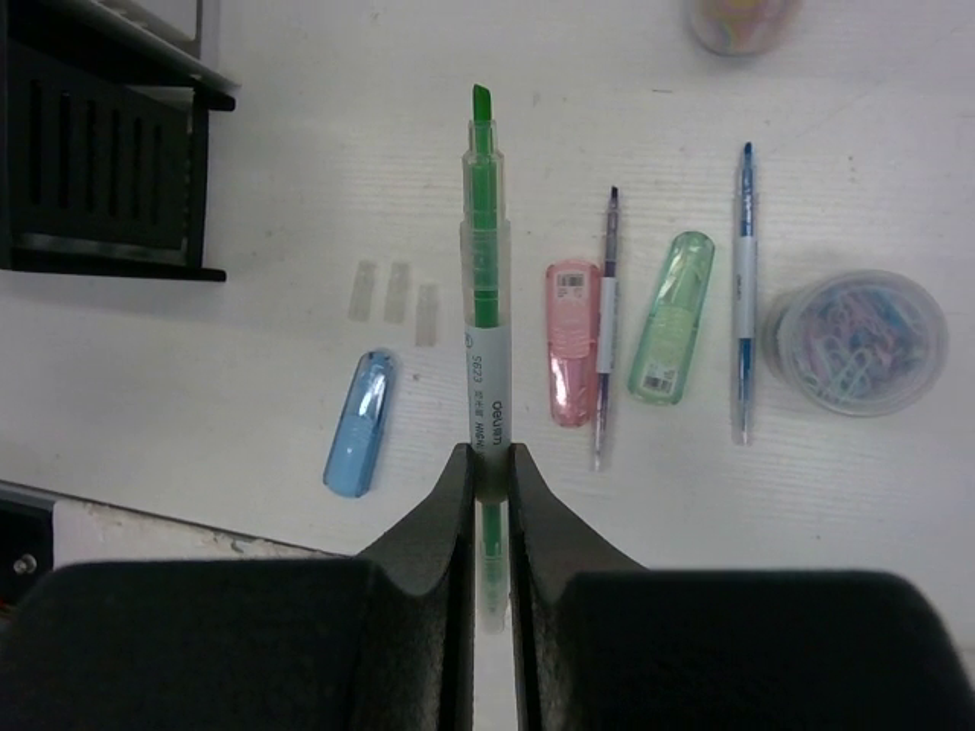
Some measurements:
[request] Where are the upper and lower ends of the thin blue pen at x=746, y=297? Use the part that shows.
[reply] x=747, y=143 and x=743, y=443
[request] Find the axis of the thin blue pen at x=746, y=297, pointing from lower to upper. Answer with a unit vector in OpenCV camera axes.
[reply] [-0.03, -1.00, -0.09]
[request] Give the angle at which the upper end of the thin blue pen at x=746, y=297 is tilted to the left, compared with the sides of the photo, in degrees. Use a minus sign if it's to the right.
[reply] -1
